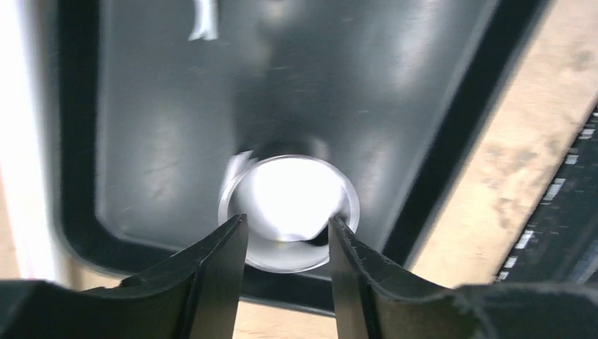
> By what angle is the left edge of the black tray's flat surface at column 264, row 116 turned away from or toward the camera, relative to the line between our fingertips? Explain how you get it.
Normal (right, down, forward): [0.03, 0.39, -0.92]
Line between the fingertips: [1.00, 0.01, 0.00]
Result: toward by 2°
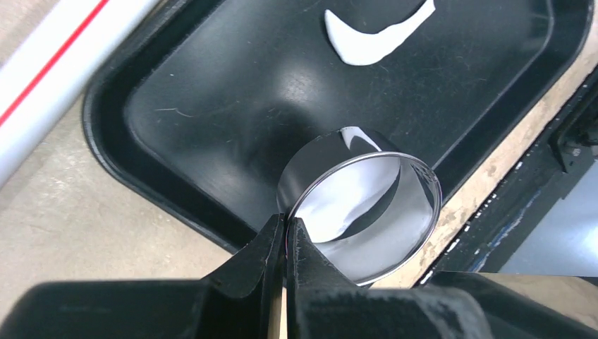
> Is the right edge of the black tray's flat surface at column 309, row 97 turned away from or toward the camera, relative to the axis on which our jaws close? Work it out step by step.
Normal (right, down, forward): [0.40, 0.34, -0.85]
Line between the fingertips: [1.00, 0.01, 0.00]
Result: away
